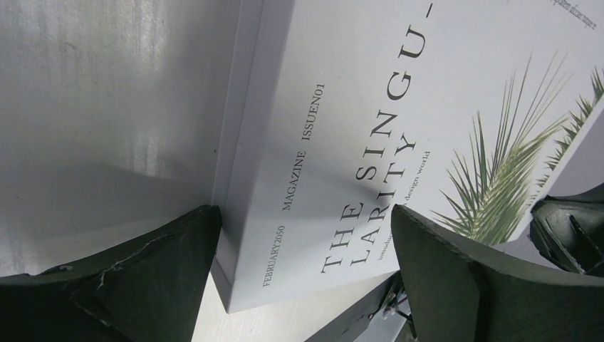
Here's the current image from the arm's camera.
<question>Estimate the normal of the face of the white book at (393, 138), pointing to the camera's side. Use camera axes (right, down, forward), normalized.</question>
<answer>[0.47, 0.44, -0.76]</answer>
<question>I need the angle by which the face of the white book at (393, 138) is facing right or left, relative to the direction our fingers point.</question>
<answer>31 degrees right</answer>
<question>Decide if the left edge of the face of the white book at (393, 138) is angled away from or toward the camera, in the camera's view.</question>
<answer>toward</answer>
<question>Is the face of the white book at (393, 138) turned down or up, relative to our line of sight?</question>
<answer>down</answer>
